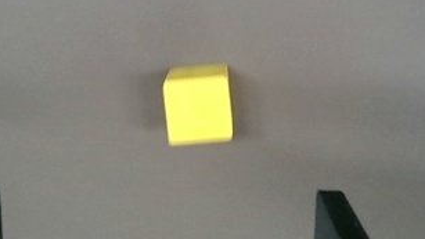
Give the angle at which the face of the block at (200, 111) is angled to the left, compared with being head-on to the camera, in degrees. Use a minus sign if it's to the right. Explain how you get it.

Normal (right, down, forward): [0.00, 0.23, -0.97]
Result: 1

